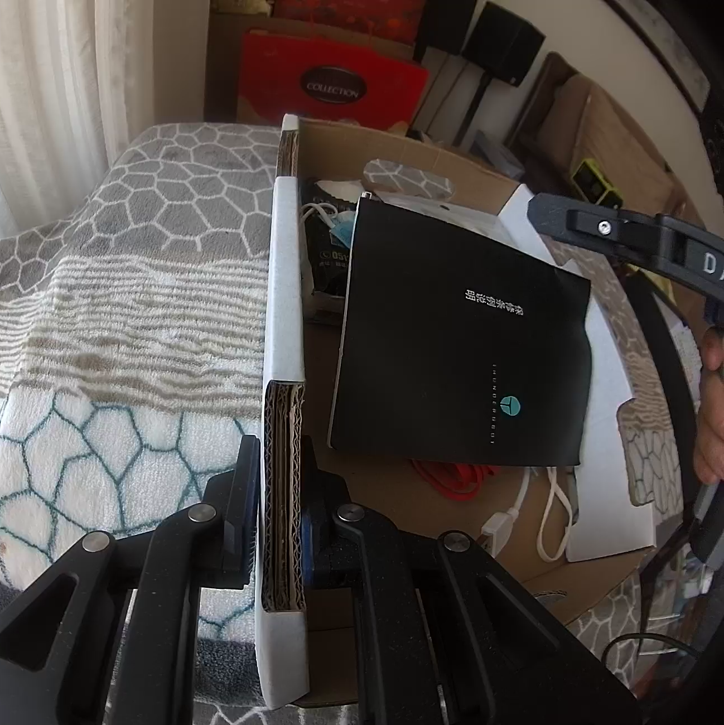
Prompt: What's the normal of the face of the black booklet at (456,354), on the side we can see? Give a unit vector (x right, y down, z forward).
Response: [0.29, -0.19, -0.94]

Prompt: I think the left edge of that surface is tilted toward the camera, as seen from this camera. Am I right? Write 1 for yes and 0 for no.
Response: 1

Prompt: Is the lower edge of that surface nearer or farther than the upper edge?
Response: Nearer

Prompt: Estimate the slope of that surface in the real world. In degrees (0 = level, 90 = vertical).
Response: 17°

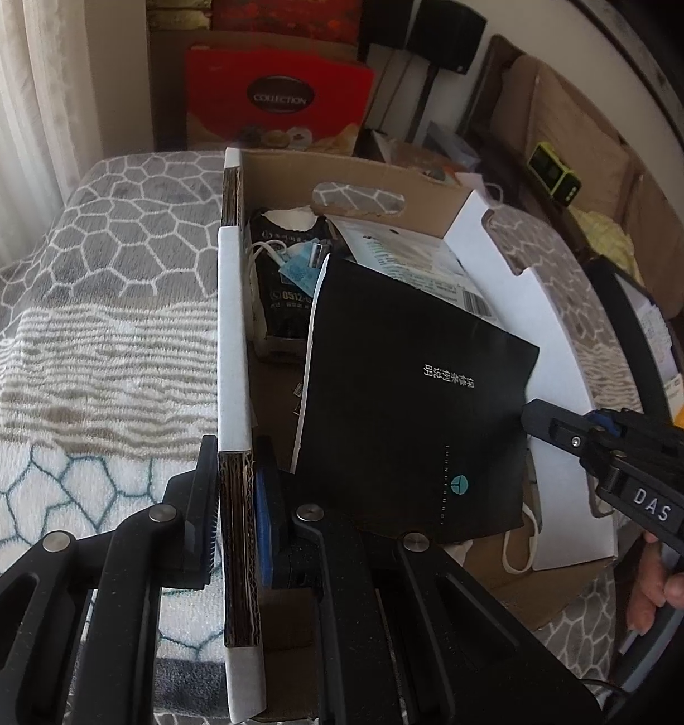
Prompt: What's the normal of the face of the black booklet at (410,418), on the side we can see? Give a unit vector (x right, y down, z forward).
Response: [0.42, -0.26, -0.87]

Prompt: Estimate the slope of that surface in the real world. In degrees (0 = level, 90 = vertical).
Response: 15°

